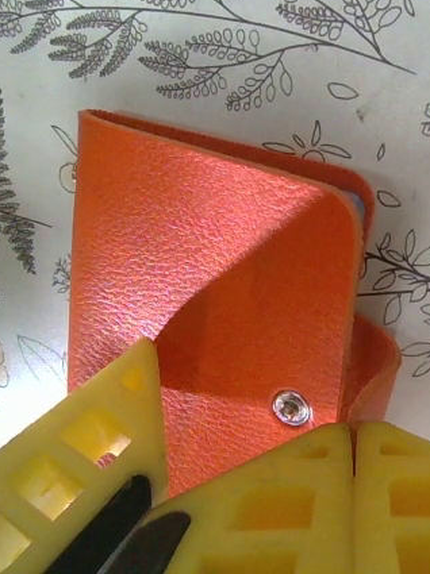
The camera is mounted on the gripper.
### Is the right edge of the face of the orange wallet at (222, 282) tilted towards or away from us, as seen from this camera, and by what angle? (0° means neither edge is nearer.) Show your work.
Normal (right, down, forward): [-0.61, 0.27, -0.75]
Result: Towards by 38 degrees

